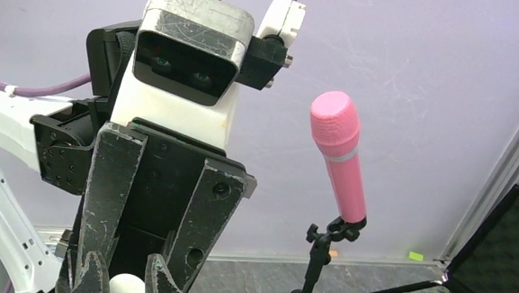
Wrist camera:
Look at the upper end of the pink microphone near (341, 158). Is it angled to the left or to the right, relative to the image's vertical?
Left.
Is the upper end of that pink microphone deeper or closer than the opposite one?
Closer.
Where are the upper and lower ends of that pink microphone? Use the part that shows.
(327, 92) and (355, 222)
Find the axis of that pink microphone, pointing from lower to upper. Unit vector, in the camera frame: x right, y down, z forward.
[-0.28, -0.63, -0.73]
